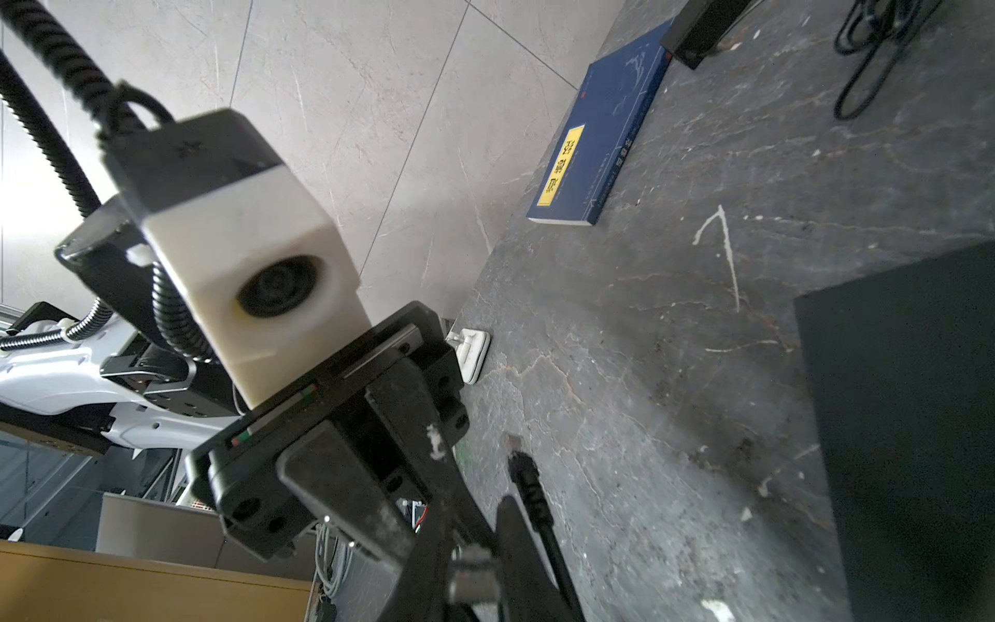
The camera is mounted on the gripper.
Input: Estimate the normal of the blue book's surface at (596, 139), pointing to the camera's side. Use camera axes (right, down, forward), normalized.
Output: x=-0.83, y=-0.34, z=-0.44
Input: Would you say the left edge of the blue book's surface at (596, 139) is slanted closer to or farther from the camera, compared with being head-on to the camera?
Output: Farther
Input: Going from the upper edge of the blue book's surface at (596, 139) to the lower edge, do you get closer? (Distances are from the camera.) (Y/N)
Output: Y
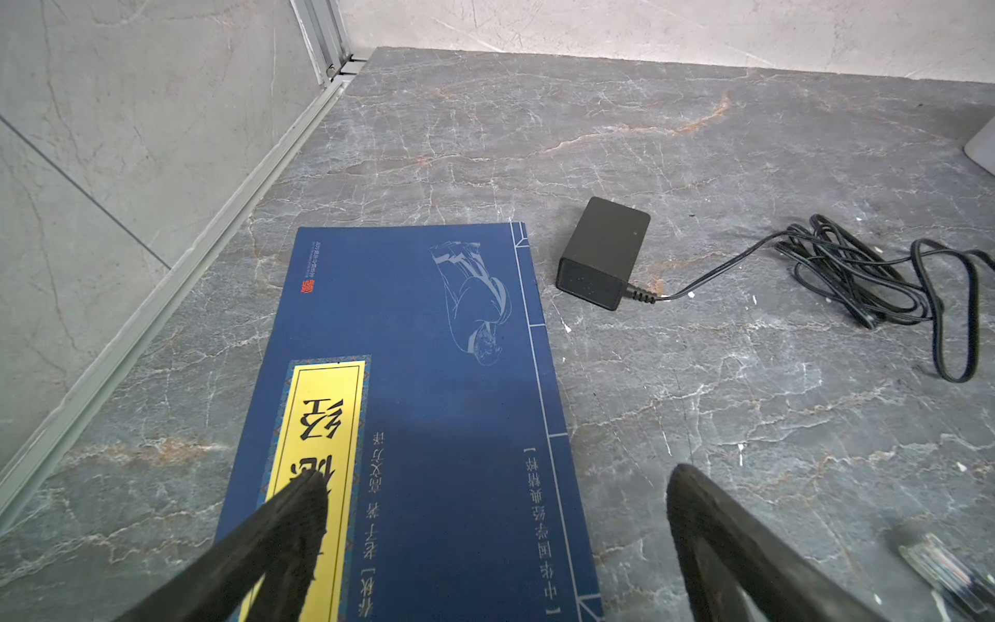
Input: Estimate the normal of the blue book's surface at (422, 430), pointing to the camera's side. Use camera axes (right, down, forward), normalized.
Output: x=0.05, y=-0.54, z=-0.84
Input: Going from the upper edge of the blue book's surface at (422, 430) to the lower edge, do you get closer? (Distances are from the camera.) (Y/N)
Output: Y
